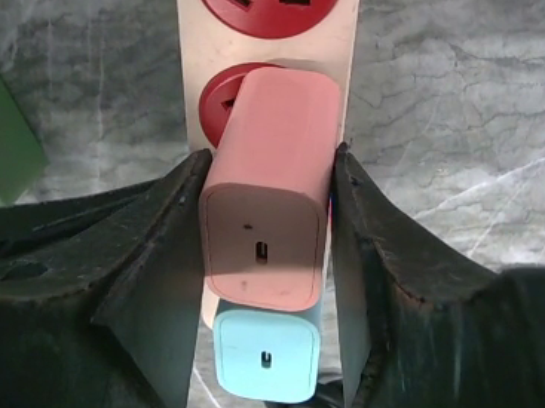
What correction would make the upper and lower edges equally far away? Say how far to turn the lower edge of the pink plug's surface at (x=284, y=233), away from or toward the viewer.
turn it 46 degrees toward the viewer
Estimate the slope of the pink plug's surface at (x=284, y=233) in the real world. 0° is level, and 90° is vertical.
4 degrees
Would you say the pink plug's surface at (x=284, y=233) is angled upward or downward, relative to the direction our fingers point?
upward
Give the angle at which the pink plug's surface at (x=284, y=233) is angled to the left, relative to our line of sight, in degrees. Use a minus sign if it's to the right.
12
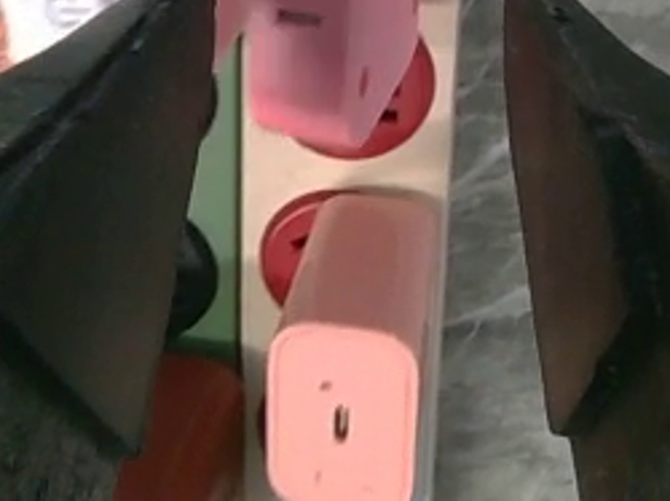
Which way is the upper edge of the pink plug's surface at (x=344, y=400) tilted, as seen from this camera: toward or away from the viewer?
toward the viewer
